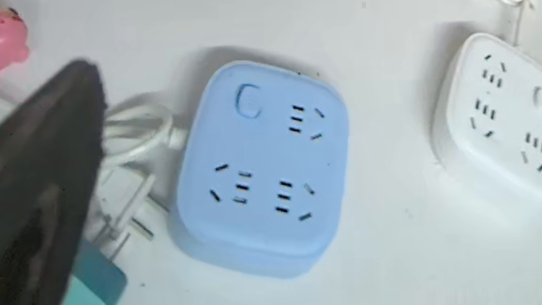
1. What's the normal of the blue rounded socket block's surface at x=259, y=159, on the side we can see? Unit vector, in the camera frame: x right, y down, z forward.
x=0.24, y=-0.37, z=-0.90
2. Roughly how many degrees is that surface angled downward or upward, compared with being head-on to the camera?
22° up
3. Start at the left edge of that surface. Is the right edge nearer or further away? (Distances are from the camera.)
Further away
